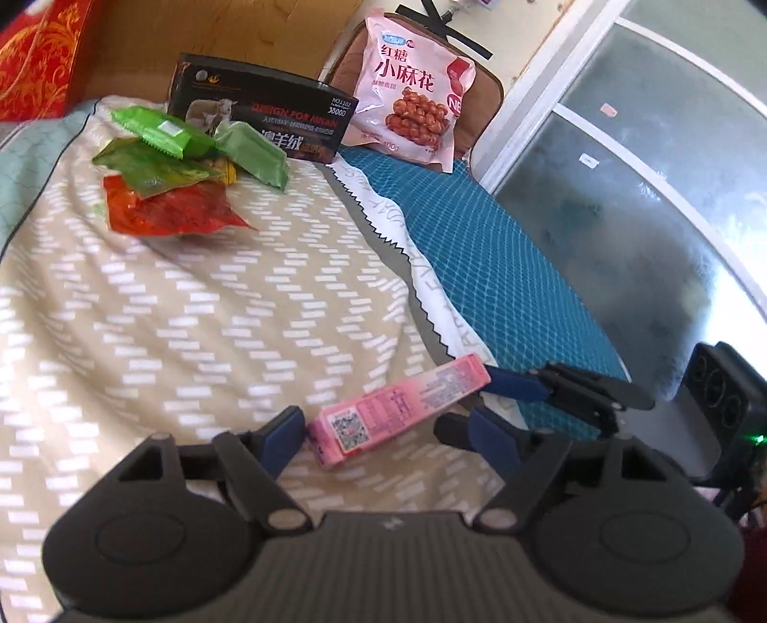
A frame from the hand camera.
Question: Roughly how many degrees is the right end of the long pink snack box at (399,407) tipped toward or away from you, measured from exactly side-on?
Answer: away from me by 41°

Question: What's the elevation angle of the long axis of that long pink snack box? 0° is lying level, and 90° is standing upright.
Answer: 3°

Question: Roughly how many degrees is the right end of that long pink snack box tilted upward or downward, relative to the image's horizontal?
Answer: upward by 24°

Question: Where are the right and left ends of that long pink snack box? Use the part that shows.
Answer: (485,366) and (312,445)

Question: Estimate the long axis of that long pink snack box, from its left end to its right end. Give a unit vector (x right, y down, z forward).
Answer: (0.74, -0.16, 0.65)

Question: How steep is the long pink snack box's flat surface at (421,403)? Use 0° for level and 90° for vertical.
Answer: 10°

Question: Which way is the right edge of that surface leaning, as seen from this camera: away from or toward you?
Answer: away from me

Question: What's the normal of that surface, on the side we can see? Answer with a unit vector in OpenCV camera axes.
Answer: (0.52, -0.52, -0.68)

